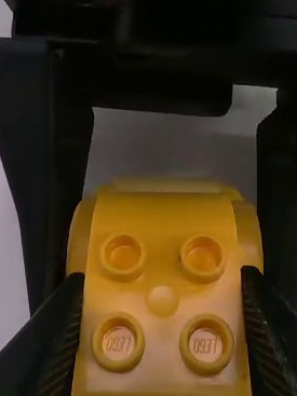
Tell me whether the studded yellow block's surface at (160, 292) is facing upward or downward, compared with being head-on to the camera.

Up.

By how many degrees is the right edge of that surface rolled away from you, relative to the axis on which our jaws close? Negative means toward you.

2

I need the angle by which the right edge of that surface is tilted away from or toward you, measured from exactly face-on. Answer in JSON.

{"direction": "away", "degrees": 2}

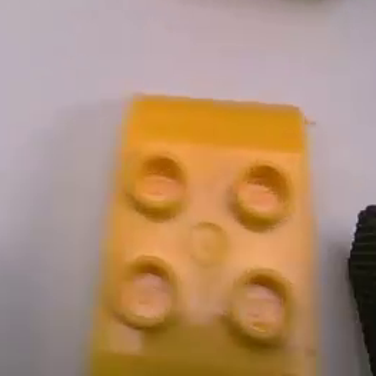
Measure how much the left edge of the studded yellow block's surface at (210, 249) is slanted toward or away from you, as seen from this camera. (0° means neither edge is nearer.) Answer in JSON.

{"direction": "toward", "degrees": 3}

